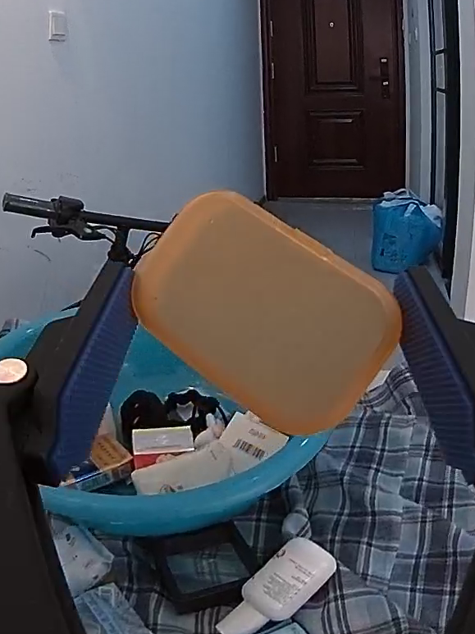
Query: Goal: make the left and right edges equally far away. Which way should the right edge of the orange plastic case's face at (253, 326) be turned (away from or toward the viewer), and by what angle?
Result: Turn it away from the viewer by 12°
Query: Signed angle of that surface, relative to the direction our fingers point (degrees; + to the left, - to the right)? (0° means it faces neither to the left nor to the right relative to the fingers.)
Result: 15
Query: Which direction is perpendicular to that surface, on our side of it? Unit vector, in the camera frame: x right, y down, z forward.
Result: [-0.24, -0.06, -0.97]
